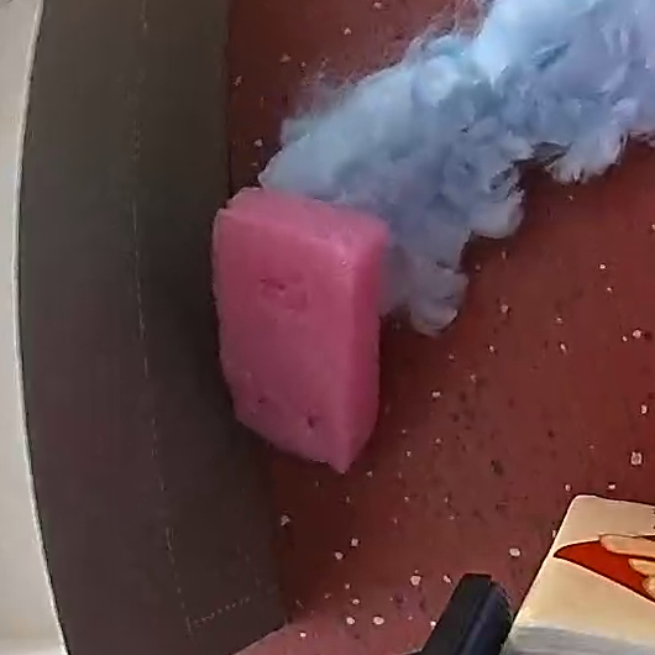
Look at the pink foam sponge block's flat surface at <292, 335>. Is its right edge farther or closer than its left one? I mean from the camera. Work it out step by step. Normal (right, down, forward): x=-0.55, y=0.33, z=-0.77
Result: closer
